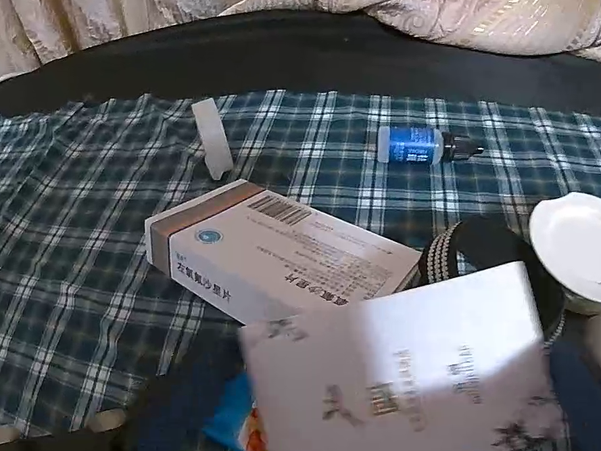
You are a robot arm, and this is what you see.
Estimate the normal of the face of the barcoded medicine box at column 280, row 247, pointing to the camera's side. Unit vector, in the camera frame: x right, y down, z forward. [0.14, -0.87, -0.47]
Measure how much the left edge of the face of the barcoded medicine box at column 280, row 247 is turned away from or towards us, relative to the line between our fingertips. 13 degrees towards
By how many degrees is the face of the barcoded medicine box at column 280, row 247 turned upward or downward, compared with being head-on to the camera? 59 degrees up
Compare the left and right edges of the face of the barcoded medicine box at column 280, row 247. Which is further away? right
